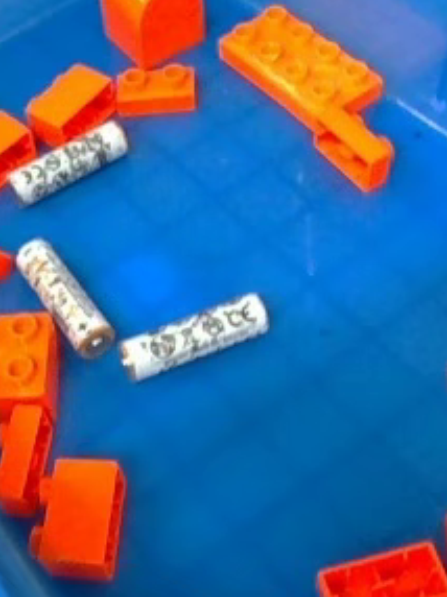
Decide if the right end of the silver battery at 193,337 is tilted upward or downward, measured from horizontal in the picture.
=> up
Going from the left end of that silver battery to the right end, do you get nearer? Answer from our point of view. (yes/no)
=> no
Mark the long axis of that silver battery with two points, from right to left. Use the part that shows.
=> 265,311 and 122,363
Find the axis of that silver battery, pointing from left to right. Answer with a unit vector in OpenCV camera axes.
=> (0.88, -0.31, 0.36)
